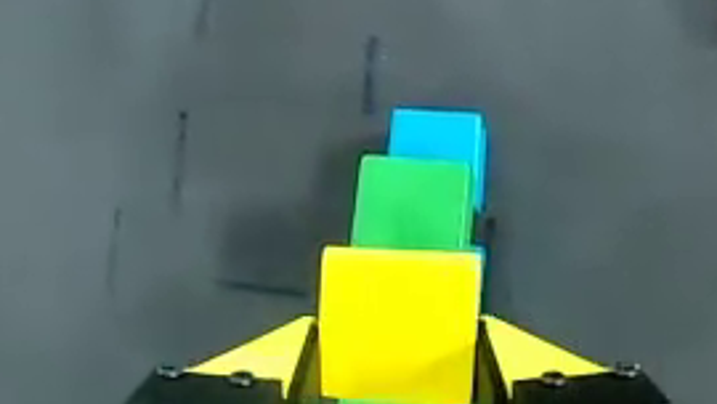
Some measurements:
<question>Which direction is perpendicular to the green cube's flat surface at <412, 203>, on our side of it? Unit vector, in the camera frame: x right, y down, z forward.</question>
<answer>x=-0.24, y=-0.10, z=-0.96</answer>
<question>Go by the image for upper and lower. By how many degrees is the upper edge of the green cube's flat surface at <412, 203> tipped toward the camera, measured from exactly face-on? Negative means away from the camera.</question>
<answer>-6</answer>
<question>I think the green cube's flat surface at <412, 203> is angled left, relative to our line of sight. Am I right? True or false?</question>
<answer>True.</answer>
